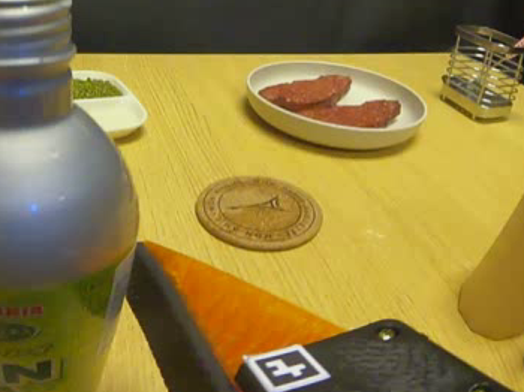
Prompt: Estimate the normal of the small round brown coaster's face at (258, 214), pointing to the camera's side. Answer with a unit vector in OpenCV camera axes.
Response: (0.17, -0.78, -0.61)

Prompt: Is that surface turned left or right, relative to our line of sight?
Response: right

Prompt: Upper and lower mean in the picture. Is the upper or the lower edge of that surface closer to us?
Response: the lower edge

